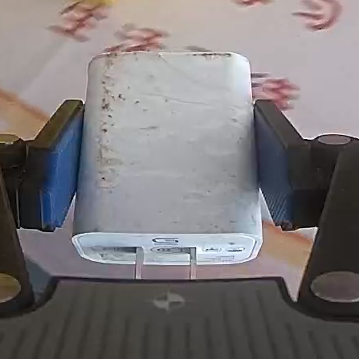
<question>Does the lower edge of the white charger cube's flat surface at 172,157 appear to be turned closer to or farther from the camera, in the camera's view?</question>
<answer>Closer to the camera</answer>
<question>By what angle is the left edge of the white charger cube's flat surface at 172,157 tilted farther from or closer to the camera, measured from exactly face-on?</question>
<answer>2 degrees closer to the camera</answer>
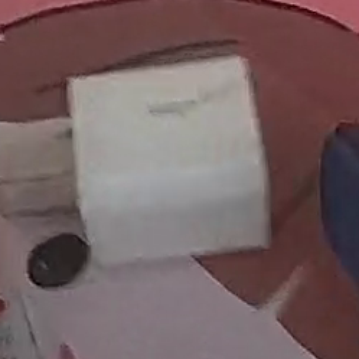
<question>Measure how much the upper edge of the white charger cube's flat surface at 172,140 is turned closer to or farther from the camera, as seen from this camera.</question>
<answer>27 degrees farther from the camera</answer>
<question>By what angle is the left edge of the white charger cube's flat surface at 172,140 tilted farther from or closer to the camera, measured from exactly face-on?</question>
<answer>4 degrees farther from the camera</answer>
